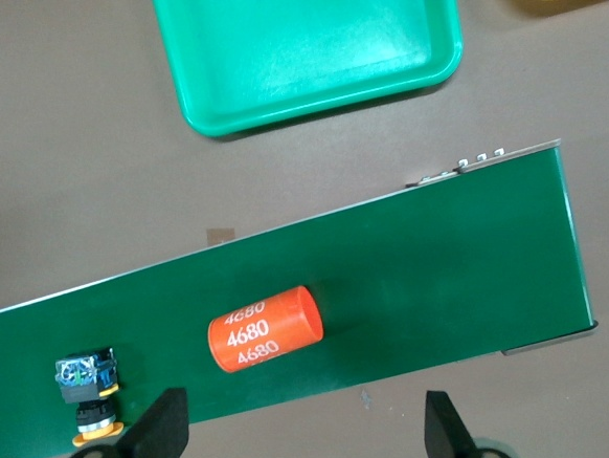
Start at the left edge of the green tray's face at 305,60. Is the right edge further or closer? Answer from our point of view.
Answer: closer
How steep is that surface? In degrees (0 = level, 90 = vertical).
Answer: 1 deg
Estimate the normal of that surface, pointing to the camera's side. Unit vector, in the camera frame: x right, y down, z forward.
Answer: (-0.15, 0.11, -0.98)
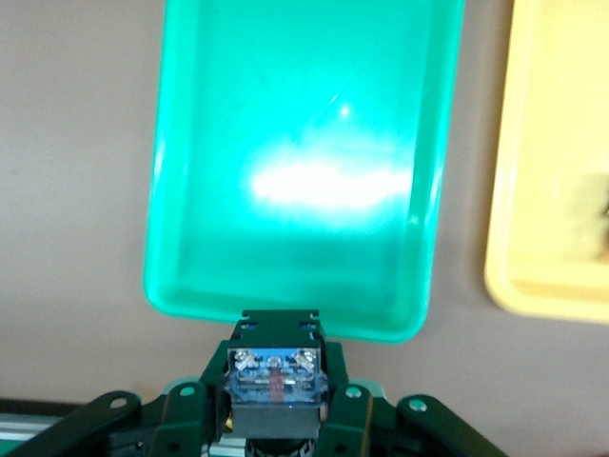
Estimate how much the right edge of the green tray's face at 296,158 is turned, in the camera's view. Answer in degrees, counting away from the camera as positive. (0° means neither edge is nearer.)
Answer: -6
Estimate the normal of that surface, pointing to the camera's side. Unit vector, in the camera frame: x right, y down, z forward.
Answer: (-0.08, 0.05, -1.00)
